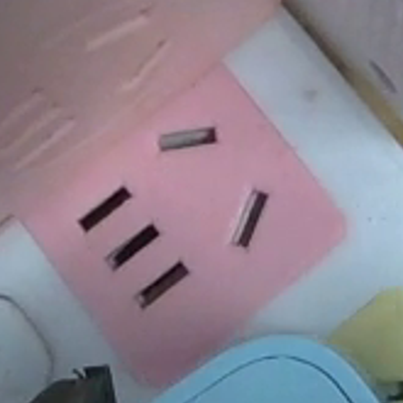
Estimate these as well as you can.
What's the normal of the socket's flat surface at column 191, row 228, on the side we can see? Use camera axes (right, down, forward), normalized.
(-0.16, -0.14, -0.98)

